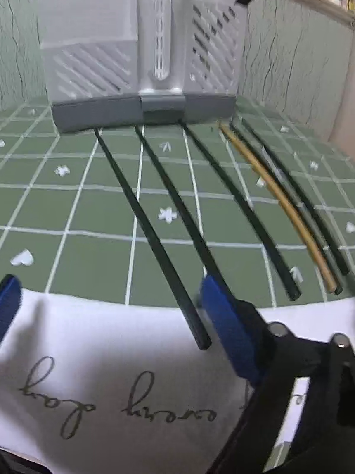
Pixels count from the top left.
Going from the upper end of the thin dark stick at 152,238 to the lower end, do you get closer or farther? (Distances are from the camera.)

Closer

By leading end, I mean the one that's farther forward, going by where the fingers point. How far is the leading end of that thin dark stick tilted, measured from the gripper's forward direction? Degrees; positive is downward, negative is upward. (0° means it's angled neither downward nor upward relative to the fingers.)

-29

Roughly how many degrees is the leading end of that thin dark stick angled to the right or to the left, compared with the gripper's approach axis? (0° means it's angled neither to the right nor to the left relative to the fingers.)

Left by 18 degrees

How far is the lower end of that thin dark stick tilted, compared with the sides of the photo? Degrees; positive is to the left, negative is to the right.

-27

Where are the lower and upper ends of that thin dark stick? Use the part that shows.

207,348 and 94,129

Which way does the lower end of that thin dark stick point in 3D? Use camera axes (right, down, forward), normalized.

(0.44, 0.74, -0.51)

